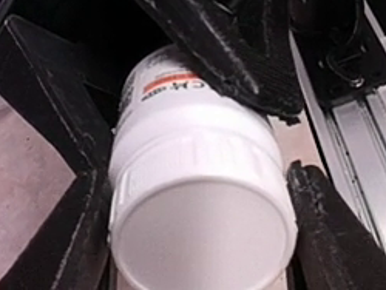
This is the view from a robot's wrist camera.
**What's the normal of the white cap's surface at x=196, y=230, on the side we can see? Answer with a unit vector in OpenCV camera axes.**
(0.03, 0.41, -0.91)

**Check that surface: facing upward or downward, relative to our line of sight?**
Down.

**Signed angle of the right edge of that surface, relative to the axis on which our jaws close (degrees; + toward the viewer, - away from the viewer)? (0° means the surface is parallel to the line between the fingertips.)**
-2

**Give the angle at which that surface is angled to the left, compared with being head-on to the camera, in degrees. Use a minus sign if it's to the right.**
-2

